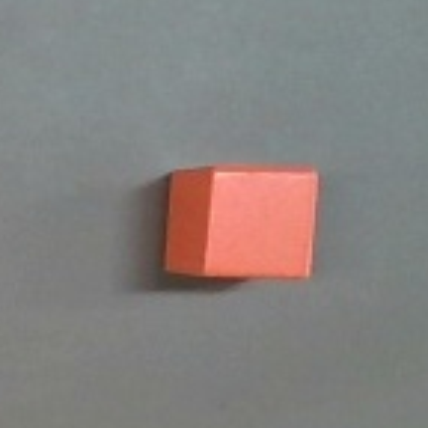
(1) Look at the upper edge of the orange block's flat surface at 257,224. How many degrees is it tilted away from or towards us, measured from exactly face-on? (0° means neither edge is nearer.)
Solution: Away from us by 2°.
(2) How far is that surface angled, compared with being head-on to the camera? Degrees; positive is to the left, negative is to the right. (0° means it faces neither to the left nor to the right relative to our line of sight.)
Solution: -25
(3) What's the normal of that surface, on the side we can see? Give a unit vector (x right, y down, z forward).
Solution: (0.40, -0.04, -0.92)
